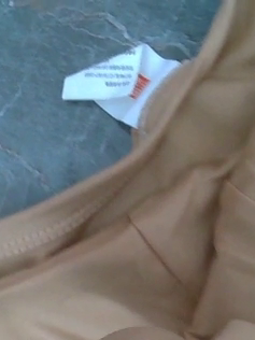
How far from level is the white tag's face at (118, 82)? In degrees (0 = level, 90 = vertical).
3°.
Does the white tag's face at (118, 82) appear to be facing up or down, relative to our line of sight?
Up.
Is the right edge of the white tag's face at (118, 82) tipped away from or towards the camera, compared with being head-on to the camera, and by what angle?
Towards the camera by 4°.
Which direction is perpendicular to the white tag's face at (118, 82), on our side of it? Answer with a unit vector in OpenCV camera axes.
(-0.04, -0.09, -0.99)
